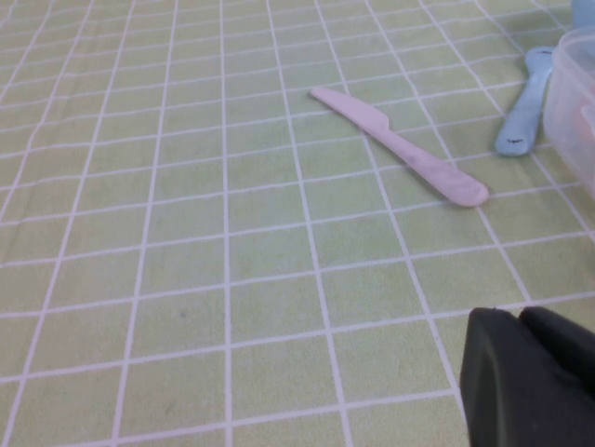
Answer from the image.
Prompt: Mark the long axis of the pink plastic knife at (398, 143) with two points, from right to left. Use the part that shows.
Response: (480, 206) and (318, 80)

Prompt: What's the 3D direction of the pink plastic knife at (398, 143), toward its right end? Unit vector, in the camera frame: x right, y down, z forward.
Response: [0.45, 0.54, -0.71]

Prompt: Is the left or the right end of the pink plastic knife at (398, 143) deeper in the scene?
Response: Left.

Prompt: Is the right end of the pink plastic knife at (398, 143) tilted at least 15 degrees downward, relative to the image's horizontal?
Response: Yep.

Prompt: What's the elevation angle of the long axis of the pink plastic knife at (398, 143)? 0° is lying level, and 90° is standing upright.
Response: 0 degrees.

